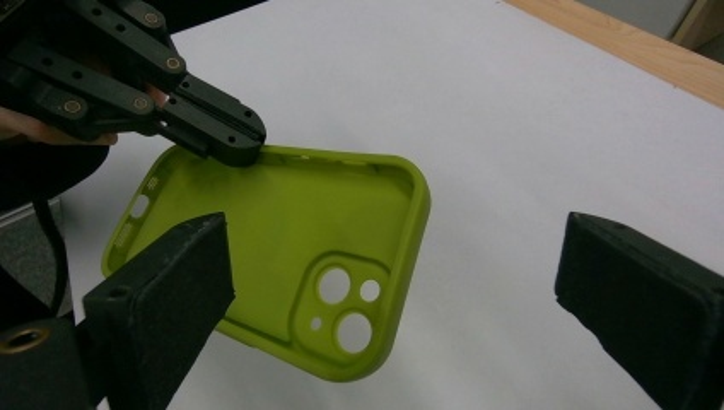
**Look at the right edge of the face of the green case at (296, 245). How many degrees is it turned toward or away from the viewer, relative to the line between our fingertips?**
25° toward

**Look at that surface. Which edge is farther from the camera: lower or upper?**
upper

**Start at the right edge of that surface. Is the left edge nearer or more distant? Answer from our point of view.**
more distant

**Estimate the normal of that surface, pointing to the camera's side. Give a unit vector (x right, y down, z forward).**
x=-0.42, y=-0.38, z=-0.83

